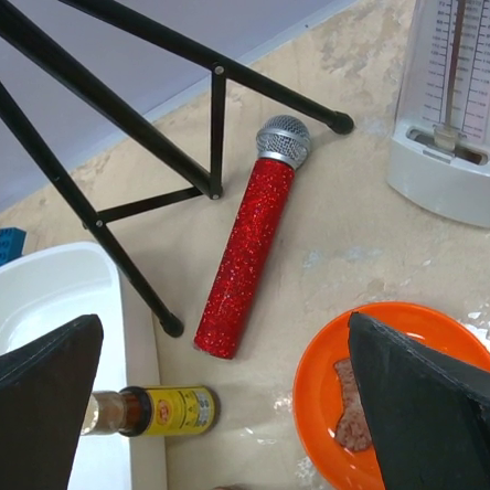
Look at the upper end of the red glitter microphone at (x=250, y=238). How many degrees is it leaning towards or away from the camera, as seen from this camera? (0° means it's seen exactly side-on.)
9° away from the camera

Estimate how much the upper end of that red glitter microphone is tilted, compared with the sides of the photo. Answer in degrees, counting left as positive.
-18

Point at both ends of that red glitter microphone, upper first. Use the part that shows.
(x=290, y=116) and (x=212, y=355)

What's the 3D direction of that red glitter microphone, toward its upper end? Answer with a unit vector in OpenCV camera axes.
[0.31, -0.94, 0.13]

